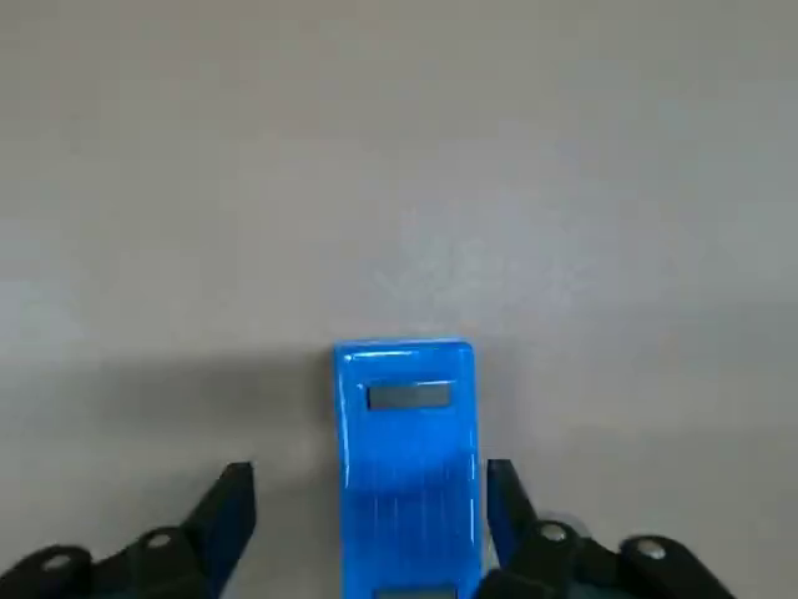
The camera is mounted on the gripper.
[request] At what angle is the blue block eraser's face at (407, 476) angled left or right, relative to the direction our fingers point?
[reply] 4 degrees right
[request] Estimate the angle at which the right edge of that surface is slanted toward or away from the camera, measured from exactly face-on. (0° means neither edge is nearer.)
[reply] 5 degrees away from the camera
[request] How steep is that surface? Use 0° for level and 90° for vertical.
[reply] 1 degree
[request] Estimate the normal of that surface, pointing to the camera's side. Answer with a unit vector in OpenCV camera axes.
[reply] [0.06, -0.04, -1.00]
